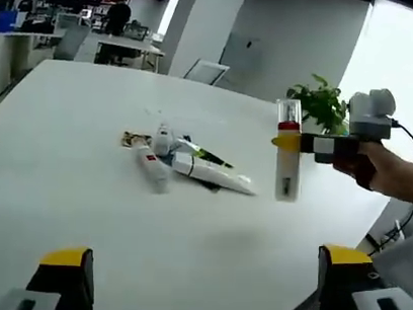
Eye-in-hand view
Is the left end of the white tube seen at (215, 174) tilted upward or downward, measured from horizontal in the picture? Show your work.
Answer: Ends: left (173, 159); right (257, 188)
Result: Up.
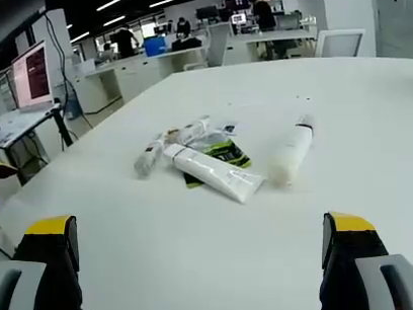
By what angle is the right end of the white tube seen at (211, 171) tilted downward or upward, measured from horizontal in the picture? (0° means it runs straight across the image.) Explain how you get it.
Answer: Ends: right (257, 193); left (165, 148)
Result: 26° down.
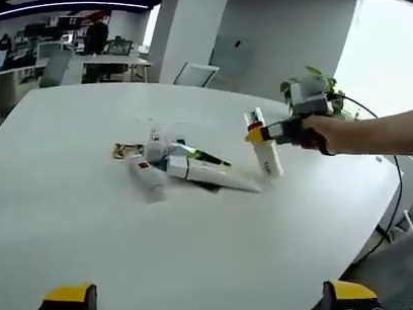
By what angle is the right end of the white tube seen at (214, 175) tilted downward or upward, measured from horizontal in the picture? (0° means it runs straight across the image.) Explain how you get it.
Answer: Ends: right (261, 187); left (167, 163)
Result: 14° down.
